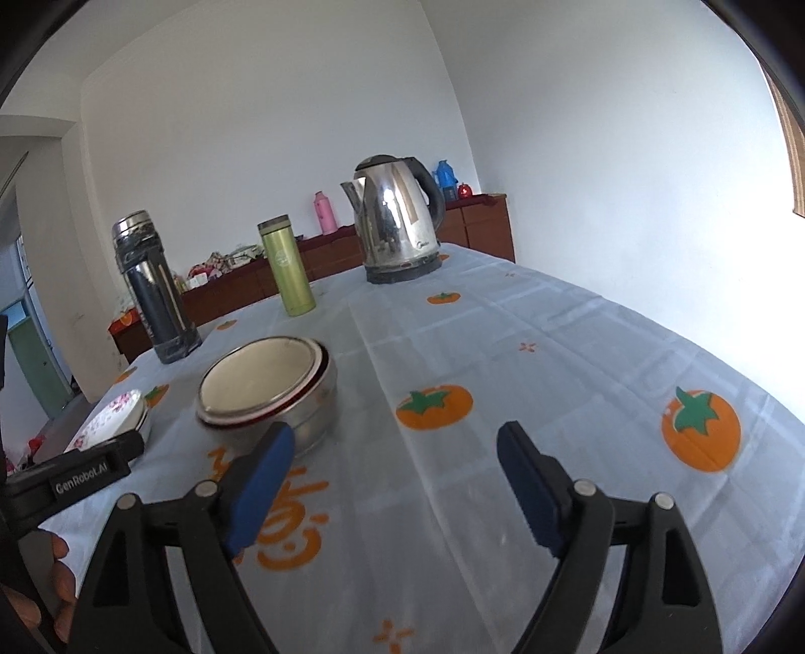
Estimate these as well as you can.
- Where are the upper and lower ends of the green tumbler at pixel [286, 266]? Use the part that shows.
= [270, 219] and [303, 313]
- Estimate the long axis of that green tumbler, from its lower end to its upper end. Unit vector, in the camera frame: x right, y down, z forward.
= [-0.24, -0.89, -0.40]
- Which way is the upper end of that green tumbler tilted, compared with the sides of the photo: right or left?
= left
